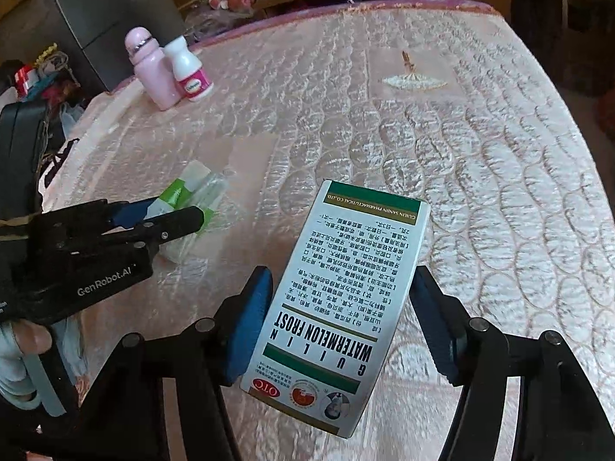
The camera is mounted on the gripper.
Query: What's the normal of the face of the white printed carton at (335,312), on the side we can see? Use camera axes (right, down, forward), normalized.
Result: [-0.27, -0.33, -0.91]
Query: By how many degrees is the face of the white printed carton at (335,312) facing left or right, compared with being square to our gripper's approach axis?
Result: 13 degrees left
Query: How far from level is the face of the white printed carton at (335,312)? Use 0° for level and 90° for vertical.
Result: 10 degrees
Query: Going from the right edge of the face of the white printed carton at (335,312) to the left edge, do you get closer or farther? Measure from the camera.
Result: farther
